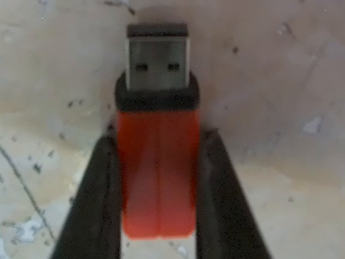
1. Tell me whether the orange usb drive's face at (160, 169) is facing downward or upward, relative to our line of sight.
down
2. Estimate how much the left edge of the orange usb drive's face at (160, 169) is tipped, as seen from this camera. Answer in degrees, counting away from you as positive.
-3
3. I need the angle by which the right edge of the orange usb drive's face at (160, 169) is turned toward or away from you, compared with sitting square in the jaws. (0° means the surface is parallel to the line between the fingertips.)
away by 2°
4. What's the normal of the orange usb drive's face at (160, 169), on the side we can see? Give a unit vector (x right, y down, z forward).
x=0.06, y=0.69, z=-0.72
